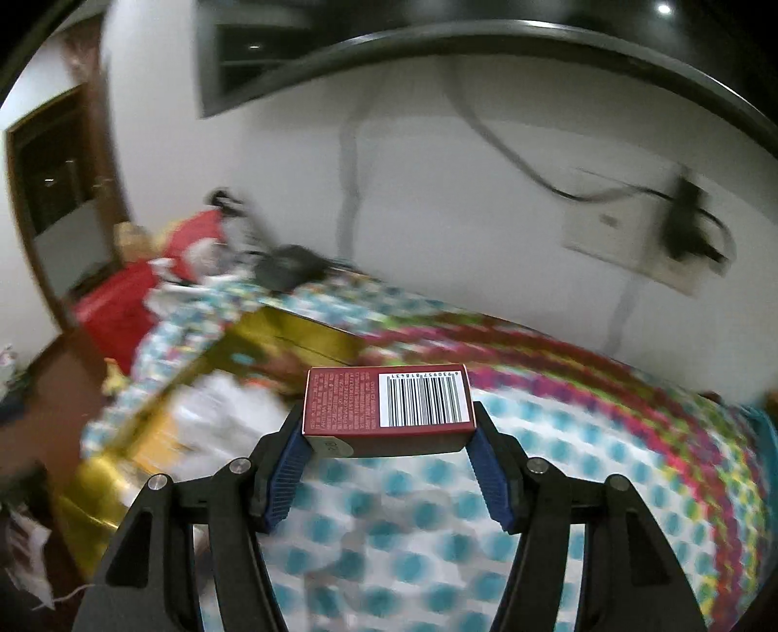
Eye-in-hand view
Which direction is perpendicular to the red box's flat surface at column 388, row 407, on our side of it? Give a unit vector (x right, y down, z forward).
(0.02, -0.68, -0.73)

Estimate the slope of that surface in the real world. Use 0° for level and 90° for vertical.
11°

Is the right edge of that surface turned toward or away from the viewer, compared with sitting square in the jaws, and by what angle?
Away by 1°

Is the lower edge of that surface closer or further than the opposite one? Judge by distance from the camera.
Closer

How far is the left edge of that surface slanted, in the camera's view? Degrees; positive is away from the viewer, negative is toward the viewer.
-1

